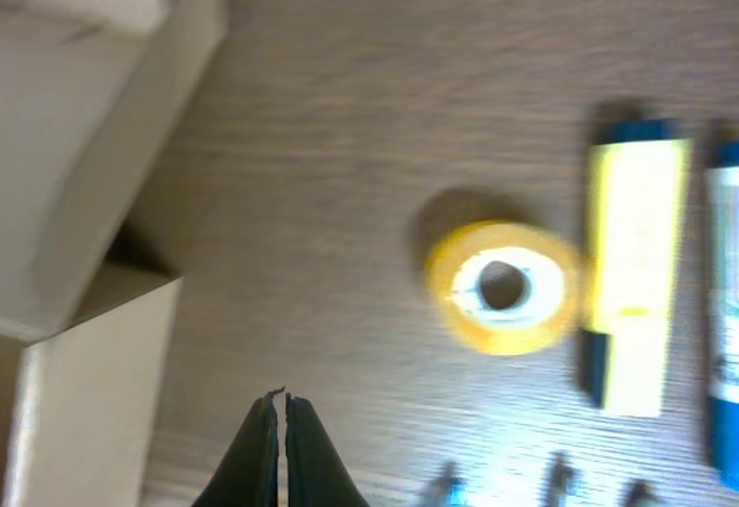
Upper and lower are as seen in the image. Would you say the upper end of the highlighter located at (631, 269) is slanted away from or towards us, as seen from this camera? towards
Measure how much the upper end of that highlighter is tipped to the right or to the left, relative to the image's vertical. right by 3°
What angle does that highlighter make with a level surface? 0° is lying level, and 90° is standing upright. 1°
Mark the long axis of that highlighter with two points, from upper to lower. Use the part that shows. (639, 120) and (623, 417)
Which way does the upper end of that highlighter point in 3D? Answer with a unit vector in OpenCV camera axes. x=-0.01, y=-0.99, z=-0.12
